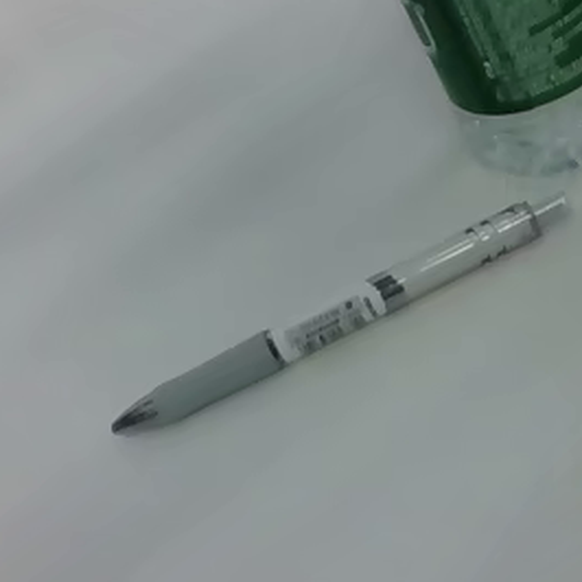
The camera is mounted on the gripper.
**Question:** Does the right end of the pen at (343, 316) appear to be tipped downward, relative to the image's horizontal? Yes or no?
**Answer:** No

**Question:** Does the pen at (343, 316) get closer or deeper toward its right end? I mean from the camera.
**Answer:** Closer

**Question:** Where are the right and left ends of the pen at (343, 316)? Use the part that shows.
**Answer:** (567, 201) and (114, 433)

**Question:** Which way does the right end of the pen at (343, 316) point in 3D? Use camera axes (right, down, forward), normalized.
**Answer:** [0.88, -0.45, -0.17]

